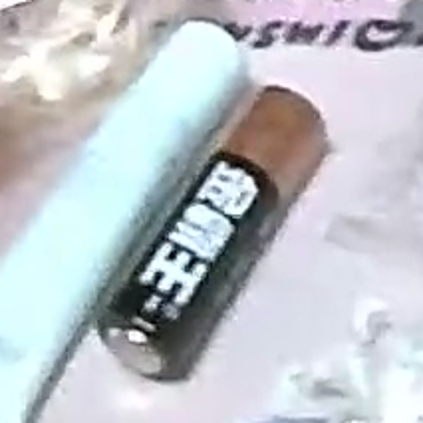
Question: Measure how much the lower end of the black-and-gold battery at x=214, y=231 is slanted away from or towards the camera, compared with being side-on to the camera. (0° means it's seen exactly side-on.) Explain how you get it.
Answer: Ends: lower x=128, y=366; upper x=305, y=98
Axis, upper to lower (right, down, forward): x=-0.50, y=0.69, z=-0.53
Result: 32 degrees towards

